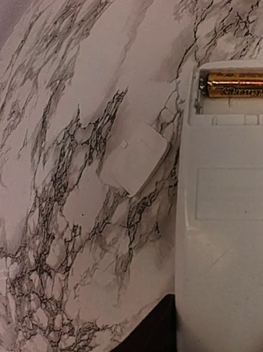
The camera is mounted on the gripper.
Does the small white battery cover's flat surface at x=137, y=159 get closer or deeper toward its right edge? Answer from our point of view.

Closer

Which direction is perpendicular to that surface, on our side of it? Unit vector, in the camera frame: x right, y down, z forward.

x=-0.60, y=-0.07, z=-0.80

